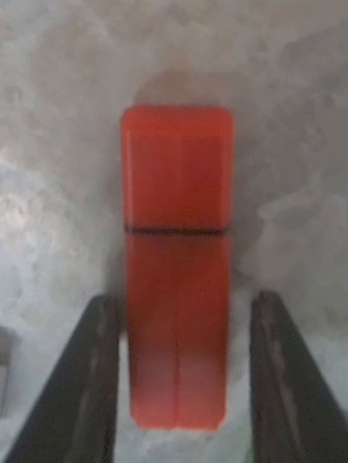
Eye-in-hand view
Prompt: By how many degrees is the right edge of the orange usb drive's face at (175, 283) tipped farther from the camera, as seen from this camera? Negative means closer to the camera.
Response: -2

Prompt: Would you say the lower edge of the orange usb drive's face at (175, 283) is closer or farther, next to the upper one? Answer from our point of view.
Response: farther

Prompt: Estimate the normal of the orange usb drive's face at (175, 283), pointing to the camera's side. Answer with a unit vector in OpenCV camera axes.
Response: x=-0.03, y=0.54, z=-0.84

